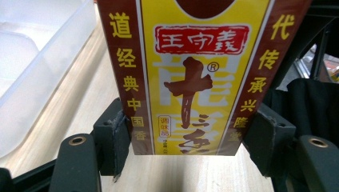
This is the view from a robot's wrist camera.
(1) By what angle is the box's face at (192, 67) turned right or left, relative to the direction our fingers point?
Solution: 1° left.
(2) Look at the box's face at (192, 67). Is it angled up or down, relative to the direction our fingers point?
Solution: Down.
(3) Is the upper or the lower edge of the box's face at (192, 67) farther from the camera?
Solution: Lower.
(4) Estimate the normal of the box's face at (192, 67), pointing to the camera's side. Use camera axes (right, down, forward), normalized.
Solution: [-0.02, 0.66, -0.75]
